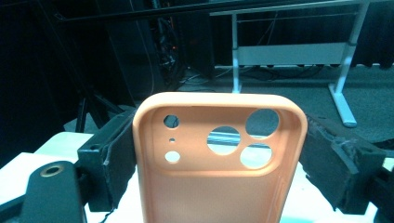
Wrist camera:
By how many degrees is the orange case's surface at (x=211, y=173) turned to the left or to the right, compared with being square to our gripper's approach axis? 0 deg
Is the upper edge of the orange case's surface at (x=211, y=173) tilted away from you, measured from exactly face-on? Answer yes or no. no
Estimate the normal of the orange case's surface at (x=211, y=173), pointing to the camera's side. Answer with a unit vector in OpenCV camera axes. (0.00, 0.31, -0.95)
